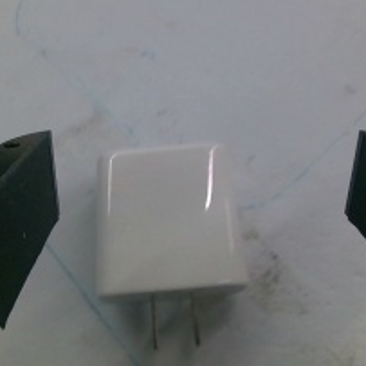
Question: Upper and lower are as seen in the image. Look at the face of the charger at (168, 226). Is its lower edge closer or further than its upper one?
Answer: Closer

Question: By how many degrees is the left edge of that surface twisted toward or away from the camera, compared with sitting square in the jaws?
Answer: Away from the camera by 2 degrees

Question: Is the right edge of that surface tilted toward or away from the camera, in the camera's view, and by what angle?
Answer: Toward the camera by 2 degrees

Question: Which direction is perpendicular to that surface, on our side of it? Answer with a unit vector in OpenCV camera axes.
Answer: [0.00, -0.40, -0.92]

